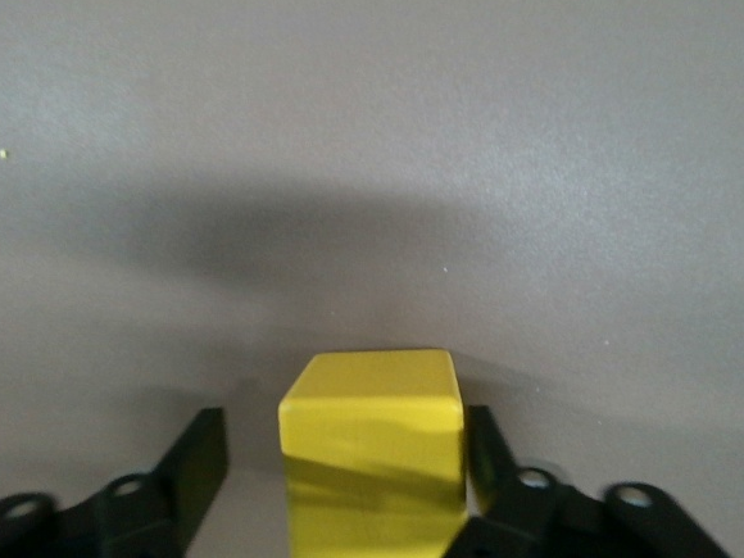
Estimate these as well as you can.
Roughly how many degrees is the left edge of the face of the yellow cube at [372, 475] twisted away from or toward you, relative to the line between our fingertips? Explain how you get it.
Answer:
Normal (right, down, forward): [-0.09, 0.11, -0.99]
Line between the fingertips: [1.00, -0.01, -0.01]
Result: away by 5 degrees
